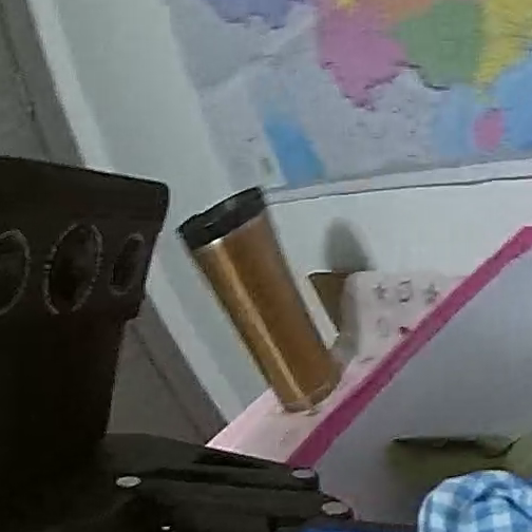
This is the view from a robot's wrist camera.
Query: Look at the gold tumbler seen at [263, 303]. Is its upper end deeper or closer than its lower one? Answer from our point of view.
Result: closer
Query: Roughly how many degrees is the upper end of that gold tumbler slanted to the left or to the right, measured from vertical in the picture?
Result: to the left by 30°
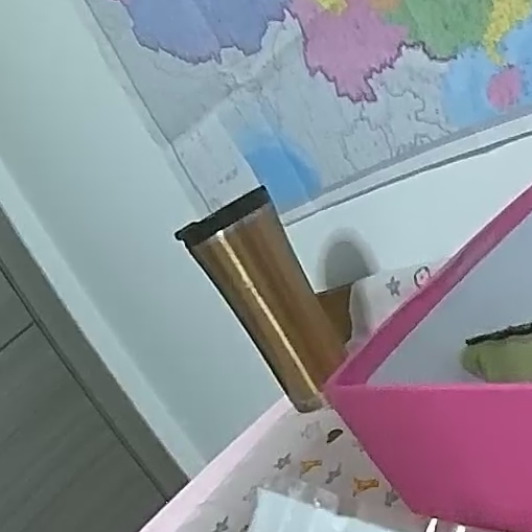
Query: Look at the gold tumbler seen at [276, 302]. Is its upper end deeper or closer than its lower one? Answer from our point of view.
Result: closer
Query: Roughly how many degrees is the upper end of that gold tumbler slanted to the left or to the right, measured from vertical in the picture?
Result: to the left by 30°
